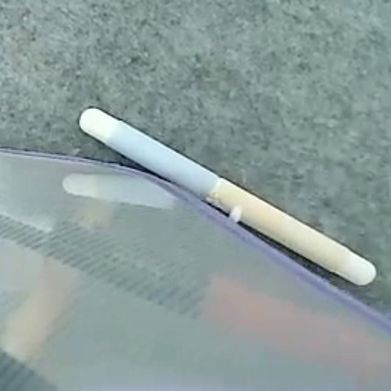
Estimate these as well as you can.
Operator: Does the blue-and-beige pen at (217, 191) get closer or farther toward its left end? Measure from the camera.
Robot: closer
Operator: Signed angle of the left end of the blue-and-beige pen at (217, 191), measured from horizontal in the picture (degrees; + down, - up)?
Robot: -30
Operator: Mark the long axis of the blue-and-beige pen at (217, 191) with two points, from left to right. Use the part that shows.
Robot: (82, 114) and (372, 280)
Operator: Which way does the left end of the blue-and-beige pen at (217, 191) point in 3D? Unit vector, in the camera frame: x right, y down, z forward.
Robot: (-0.83, -0.51, -0.23)
